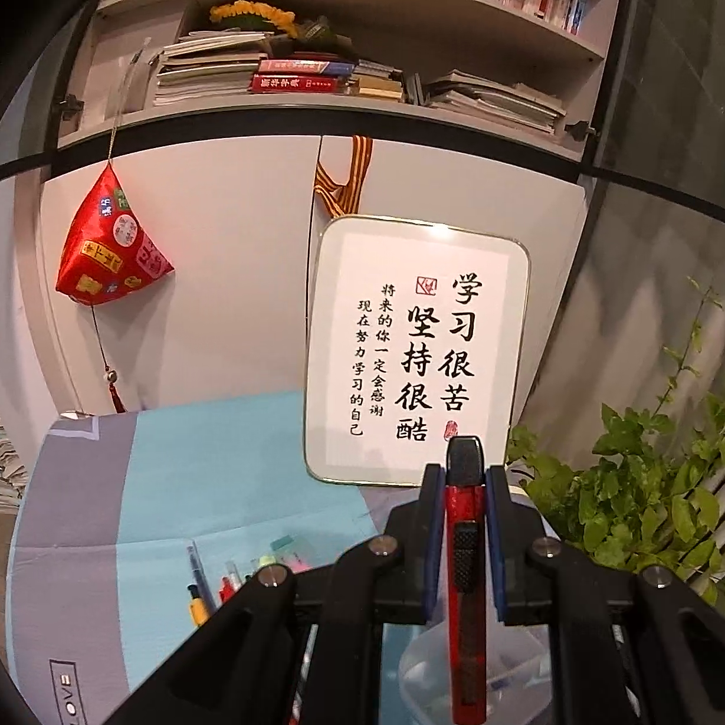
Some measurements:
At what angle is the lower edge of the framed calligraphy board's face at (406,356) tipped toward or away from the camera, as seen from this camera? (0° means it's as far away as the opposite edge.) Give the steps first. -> Normal (right, down, forward): [-0.05, 0.11, -0.99]
Result: 5 degrees away
